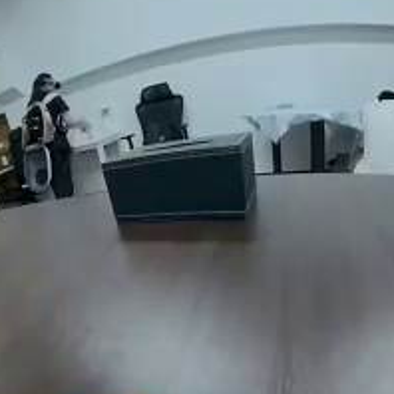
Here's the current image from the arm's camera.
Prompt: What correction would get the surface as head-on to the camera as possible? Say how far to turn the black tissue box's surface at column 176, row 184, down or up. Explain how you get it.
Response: Normal (right, down, forward): x=-0.29, y=0.30, z=-0.91
Result: turn it 17° up

